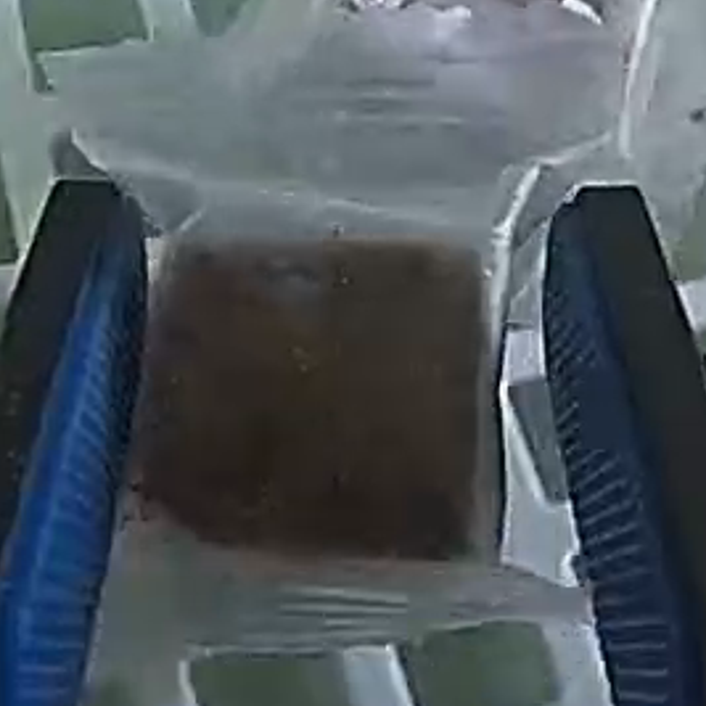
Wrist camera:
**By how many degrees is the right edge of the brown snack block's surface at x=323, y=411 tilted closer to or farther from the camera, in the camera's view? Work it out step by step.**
Normal (right, down, forward): [-0.01, -0.02, -1.00]
Result: closer by 2°

